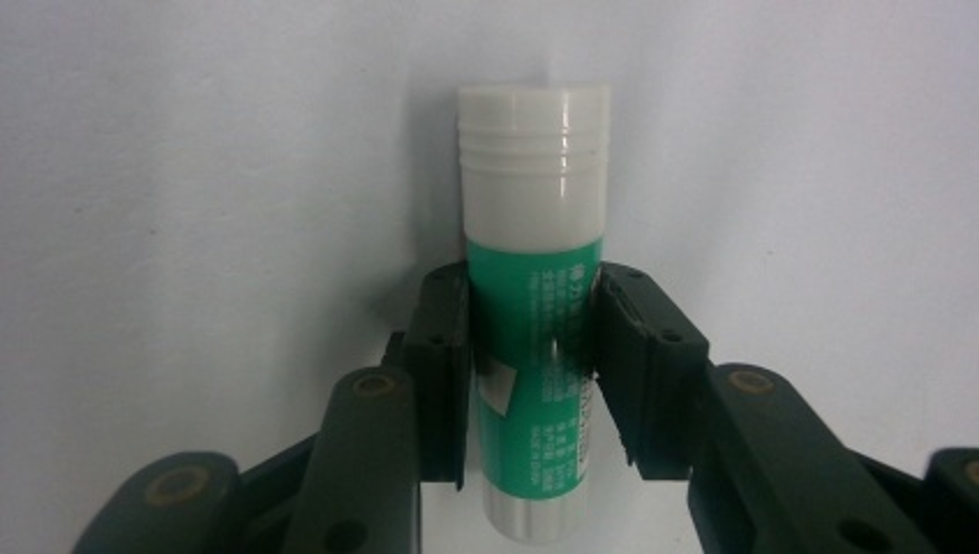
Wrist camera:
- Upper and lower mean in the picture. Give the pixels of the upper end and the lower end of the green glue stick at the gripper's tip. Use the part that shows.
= 536,85 and 527,542
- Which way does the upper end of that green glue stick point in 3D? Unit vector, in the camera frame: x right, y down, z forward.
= x=-0.01, y=-0.95, z=-0.32
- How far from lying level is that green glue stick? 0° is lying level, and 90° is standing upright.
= 5 deg
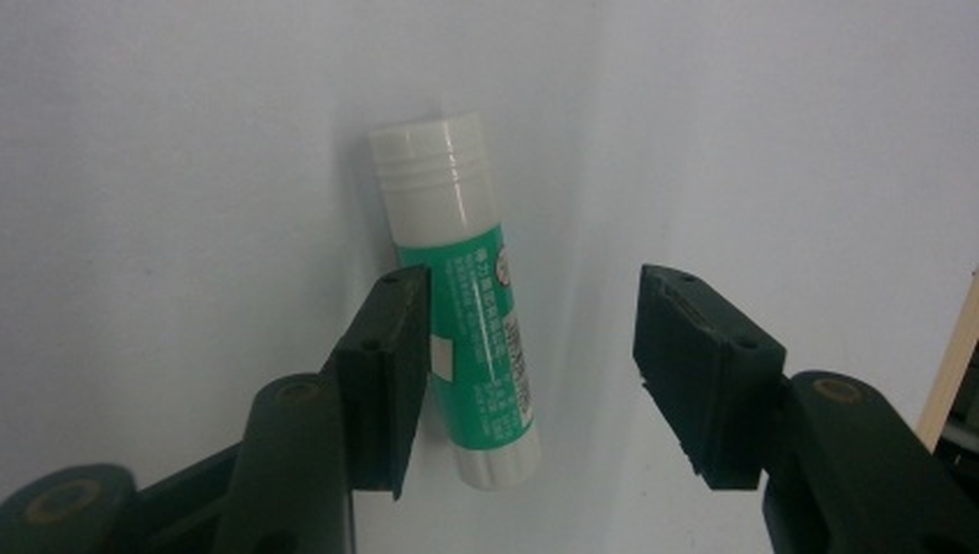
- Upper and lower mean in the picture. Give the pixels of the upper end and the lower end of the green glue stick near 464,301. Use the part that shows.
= 423,121 and 507,486
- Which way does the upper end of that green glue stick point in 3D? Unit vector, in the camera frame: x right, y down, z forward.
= x=-0.20, y=-0.94, z=-0.27
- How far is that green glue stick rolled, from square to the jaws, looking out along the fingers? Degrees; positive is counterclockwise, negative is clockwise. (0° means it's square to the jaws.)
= 12
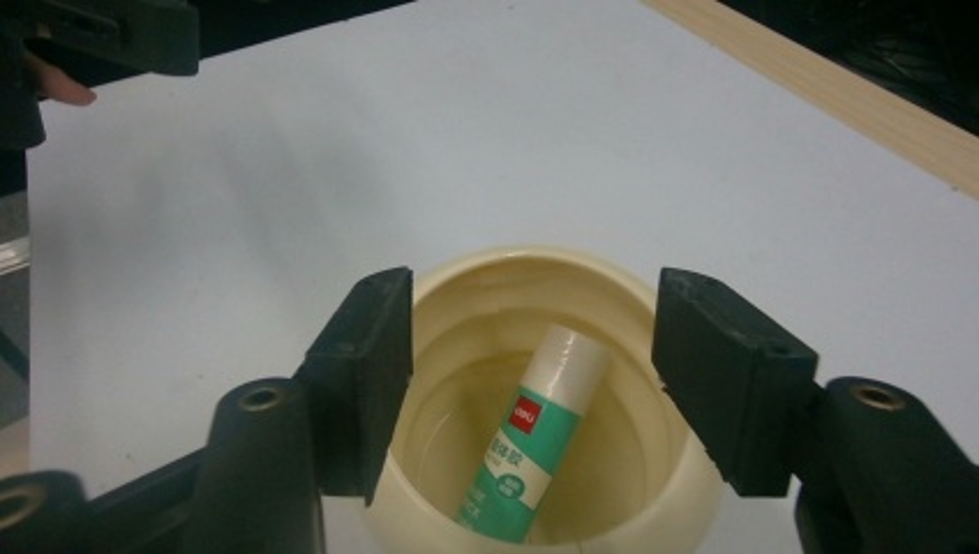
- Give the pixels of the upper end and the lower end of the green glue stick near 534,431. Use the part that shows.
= 582,334 and 482,537
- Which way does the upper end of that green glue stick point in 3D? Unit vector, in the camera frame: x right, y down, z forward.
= x=0.47, y=-0.86, z=0.19
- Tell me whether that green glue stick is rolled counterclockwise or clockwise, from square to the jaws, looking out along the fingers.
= clockwise
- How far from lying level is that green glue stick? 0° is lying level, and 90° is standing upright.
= 21 deg
